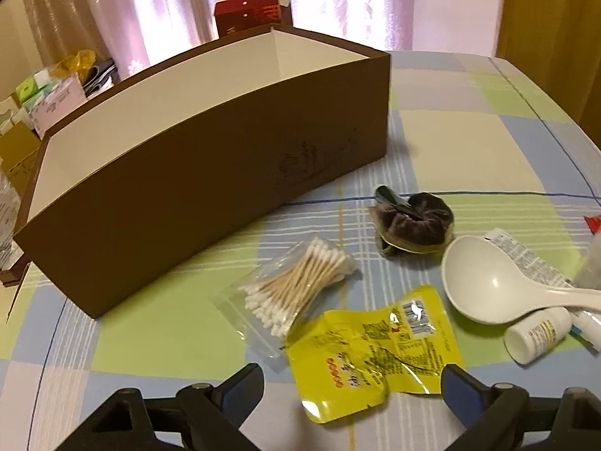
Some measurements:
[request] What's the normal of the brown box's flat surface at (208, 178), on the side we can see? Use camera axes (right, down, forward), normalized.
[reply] x=0.51, y=0.56, z=-0.65
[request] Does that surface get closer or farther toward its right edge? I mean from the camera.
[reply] Farther
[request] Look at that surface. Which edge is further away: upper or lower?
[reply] The lower edge
